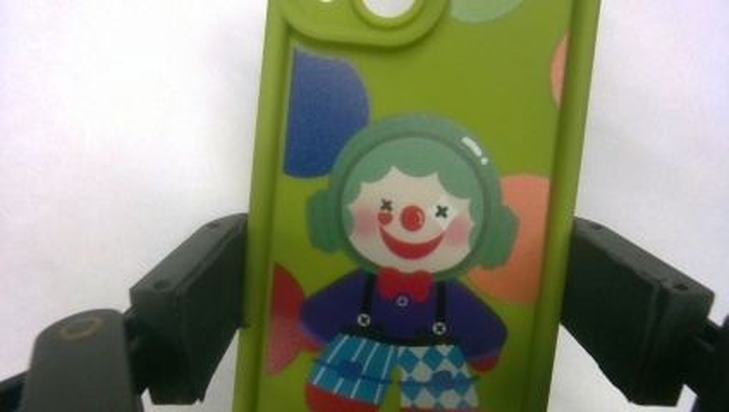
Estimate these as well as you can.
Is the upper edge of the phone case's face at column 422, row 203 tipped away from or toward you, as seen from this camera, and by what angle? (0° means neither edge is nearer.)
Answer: 2 degrees toward me
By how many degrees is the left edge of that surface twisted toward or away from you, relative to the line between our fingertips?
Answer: 2 degrees away from me
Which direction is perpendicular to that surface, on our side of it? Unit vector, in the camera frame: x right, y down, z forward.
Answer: x=-0.03, y=0.04, z=-1.00
